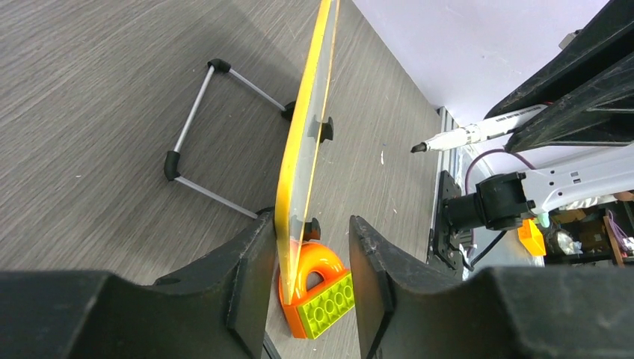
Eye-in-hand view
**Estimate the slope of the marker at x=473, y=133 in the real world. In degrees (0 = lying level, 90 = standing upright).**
31 degrees

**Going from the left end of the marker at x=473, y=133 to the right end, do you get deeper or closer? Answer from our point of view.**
Deeper

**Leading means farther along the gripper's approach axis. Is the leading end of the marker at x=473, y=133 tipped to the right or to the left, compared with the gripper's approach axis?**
Right

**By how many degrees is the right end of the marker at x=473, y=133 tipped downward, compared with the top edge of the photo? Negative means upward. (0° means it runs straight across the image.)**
-17

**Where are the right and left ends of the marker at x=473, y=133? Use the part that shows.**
x=548, y=109 and x=411, y=152

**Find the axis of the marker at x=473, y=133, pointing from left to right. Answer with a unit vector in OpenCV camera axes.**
[0.92, -0.28, 0.28]

